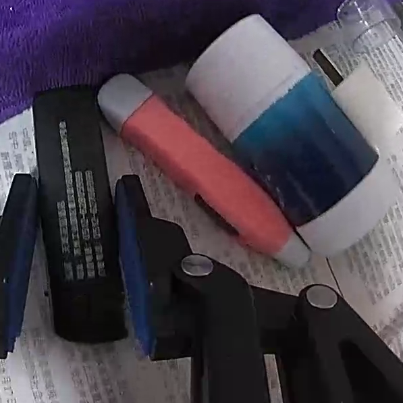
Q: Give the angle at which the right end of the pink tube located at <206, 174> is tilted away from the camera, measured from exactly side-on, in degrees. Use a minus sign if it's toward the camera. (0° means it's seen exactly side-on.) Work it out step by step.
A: Ends: right <305, 263>; left <104, 84>
Axis, left to right (right, down, forward): (0.74, 0.67, 0.06)
Result: 2
